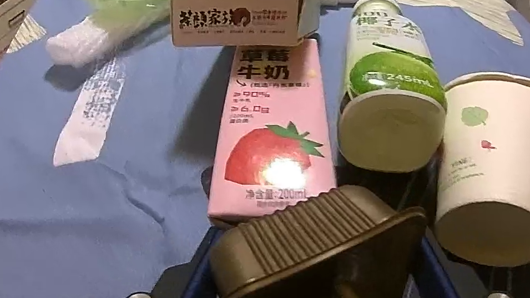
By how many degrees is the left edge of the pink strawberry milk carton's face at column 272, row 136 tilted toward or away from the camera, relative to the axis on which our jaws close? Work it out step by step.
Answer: Normal (right, down, forward): (-0.07, -0.67, -0.74)
Line between the fingertips: (0.99, 0.01, -0.13)
Result: 1 deg toward the camera
